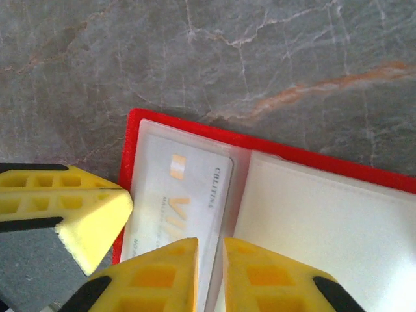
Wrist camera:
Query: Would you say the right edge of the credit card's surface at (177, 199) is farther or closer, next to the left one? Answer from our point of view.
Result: closer
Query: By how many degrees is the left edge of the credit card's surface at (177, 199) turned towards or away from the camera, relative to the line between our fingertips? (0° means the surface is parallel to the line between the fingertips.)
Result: away from the camera by 33 deg
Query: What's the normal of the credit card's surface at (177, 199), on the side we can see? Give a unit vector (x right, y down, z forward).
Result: x=-0.56, y=0.06, z=-0.83
